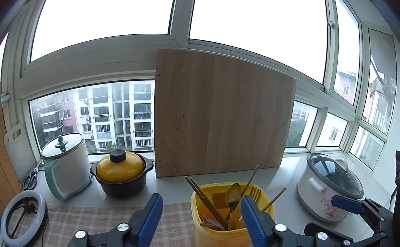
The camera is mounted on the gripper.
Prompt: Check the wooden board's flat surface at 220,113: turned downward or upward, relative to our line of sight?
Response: downward

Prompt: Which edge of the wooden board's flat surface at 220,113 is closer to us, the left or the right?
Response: the left edge

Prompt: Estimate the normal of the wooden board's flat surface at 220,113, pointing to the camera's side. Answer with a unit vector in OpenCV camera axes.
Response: (0.27, 0.21, -0.94)

